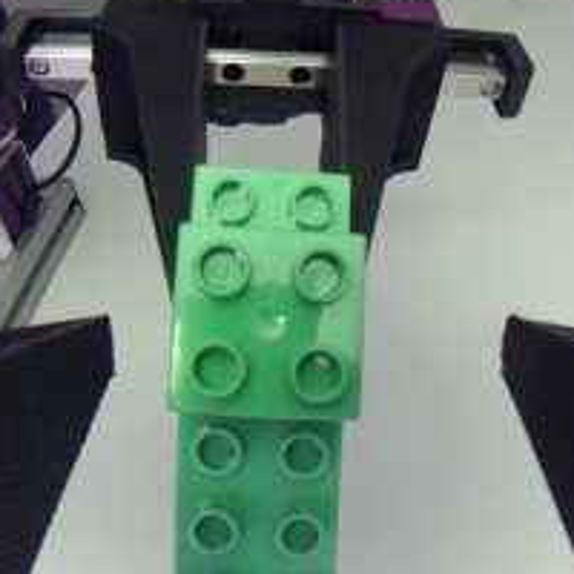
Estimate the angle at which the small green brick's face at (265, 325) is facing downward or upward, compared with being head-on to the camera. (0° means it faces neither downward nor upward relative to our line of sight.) Upward by 2 degrees
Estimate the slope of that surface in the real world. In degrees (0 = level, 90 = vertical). 43 degrees
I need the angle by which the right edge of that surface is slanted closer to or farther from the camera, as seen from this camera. Closer to the camera by 2 degrees
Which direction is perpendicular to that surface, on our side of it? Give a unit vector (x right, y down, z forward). [0.00, -0.10, -1.00]
